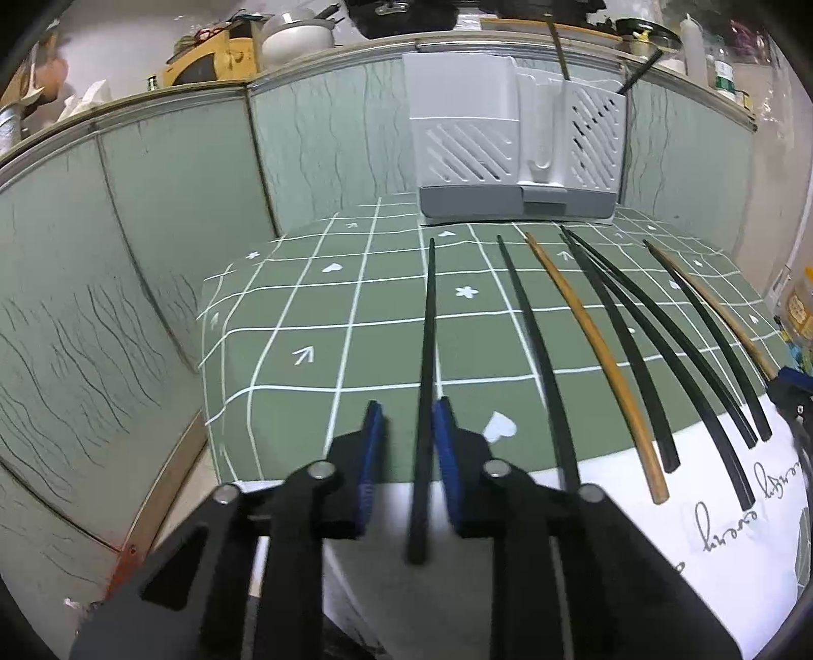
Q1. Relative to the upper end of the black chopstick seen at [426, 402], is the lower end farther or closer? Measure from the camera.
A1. Closer.

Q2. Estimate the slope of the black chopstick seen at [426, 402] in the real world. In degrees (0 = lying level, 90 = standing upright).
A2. 1°.

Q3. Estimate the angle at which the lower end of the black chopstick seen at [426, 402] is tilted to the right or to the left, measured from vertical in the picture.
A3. 3° to the left.

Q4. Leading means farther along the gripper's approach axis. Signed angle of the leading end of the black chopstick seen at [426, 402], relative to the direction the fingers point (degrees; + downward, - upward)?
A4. -25

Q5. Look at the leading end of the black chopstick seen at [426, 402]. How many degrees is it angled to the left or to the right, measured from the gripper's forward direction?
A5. 6° to the right.

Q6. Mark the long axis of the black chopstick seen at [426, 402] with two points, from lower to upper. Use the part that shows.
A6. [415, 564] and [432, 238]

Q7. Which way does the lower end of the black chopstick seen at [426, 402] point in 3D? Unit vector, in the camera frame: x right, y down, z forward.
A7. [-0.08, 0.63, -0.77]

